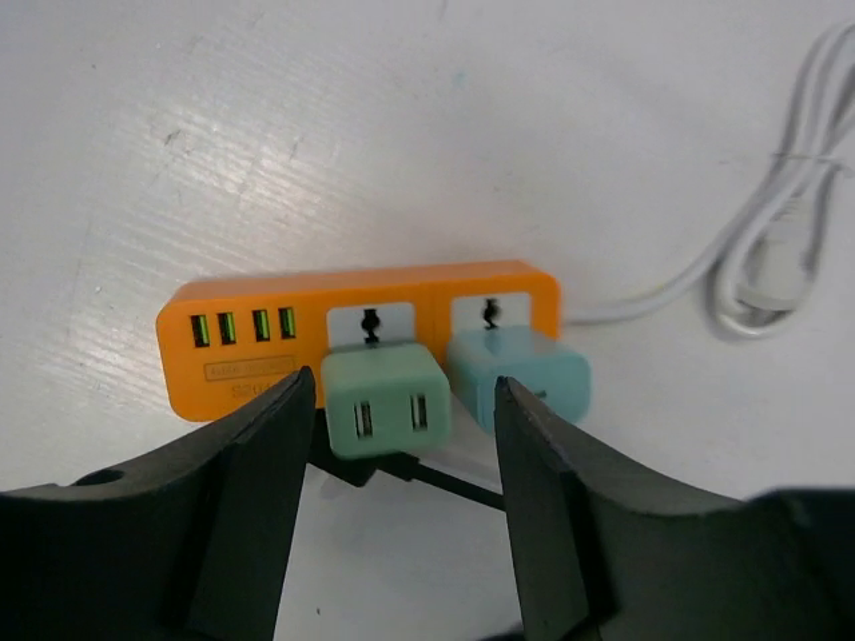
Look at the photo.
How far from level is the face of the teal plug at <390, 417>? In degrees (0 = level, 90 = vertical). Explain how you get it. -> Normal (right, down, forward): (0.22, 0.09, -0.97)
Up: (0.21, 0.08, -0.97)
Result: 0°.
